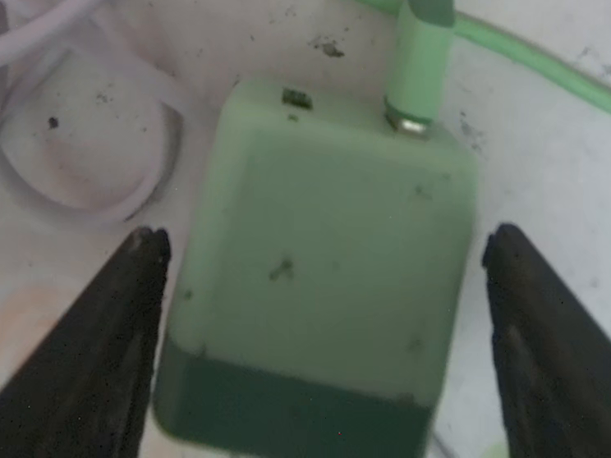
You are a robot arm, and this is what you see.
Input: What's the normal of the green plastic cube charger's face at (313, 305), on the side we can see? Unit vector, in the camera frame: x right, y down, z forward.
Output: [0.01, 0.35, -0.94]
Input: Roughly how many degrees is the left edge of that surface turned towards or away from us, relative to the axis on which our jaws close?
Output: 2° towards us
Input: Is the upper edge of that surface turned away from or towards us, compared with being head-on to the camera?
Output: towards us
